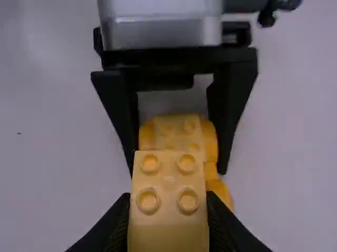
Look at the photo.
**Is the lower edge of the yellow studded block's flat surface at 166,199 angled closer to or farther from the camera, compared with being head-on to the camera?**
Closer.

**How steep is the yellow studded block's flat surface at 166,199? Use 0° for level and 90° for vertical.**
1°.

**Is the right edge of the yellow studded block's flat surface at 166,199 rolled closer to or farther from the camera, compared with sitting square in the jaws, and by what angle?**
Farther by 1°.

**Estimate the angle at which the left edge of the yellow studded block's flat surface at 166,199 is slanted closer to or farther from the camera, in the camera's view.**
Farther by 1°.

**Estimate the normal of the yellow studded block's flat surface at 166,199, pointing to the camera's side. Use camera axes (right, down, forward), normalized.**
[-0.01, -0.52, -0.85]

